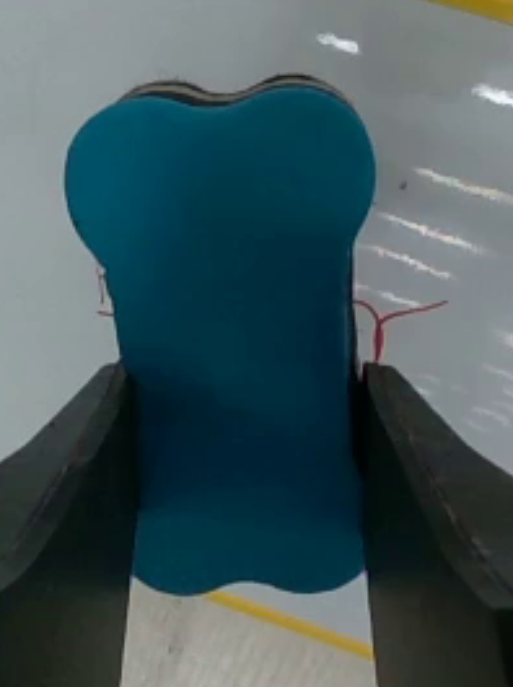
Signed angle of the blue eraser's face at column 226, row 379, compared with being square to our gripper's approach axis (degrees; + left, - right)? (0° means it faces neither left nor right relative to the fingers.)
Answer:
2
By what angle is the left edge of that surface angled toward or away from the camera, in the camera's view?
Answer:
4 degrees away from the camera
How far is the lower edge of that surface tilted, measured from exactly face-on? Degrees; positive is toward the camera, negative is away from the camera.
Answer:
-26
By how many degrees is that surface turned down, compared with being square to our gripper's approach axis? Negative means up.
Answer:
-30
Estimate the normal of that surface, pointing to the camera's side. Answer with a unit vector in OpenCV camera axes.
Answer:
(-0.04, 0.41, -0.91)
